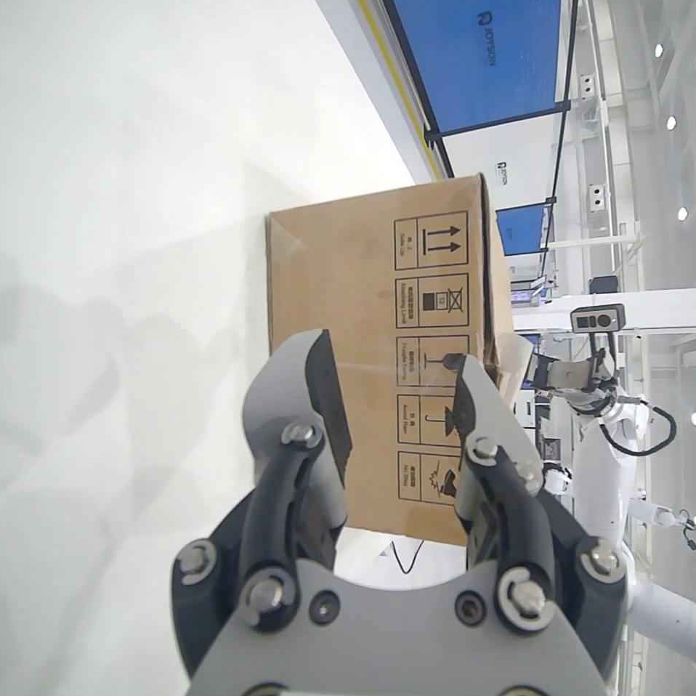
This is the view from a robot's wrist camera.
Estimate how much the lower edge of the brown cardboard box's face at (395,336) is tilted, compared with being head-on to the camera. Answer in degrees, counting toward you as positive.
2
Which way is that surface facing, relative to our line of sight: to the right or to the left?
Left.
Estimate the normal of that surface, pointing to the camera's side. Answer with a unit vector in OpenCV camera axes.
[-0.51, 0.00, -0.86]
